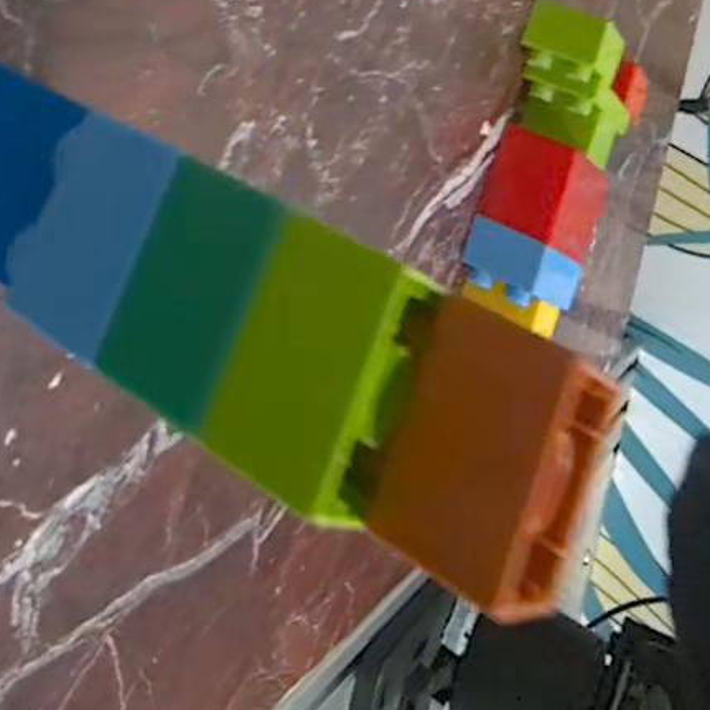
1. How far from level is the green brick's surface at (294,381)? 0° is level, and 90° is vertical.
89 degrees
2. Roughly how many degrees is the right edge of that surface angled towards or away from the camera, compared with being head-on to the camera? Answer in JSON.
{"direction": "towards", "degrees": 24}
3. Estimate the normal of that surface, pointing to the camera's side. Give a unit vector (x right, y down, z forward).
[-0.36, -0.02, -0.93]
